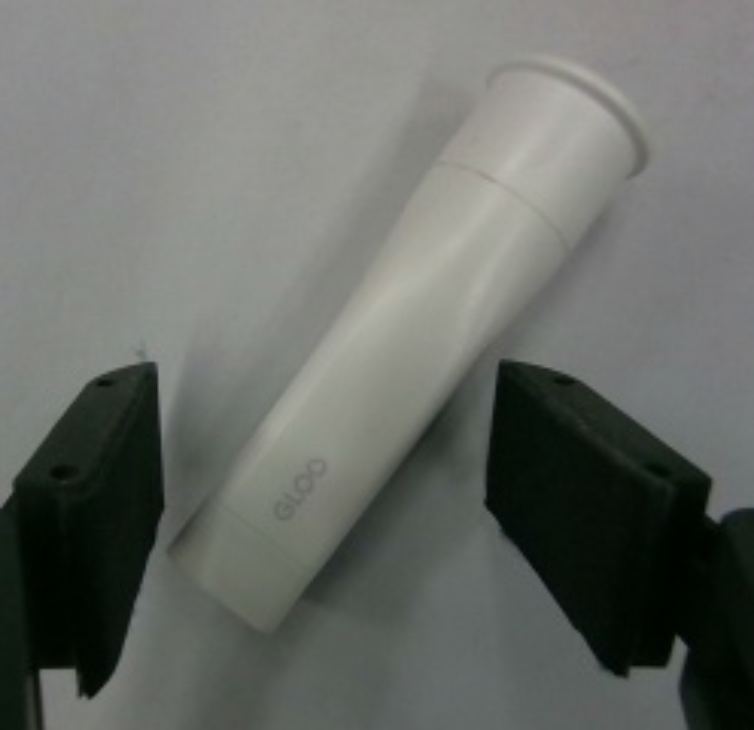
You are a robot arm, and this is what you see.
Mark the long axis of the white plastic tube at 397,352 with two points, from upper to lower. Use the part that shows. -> 595,74 and 219,599
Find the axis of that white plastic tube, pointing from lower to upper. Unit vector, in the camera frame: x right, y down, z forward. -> [0.58, -0.82, 0.01]
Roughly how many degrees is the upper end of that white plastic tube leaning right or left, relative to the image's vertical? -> 36° right
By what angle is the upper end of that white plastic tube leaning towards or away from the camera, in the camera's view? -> 3° away from the camera
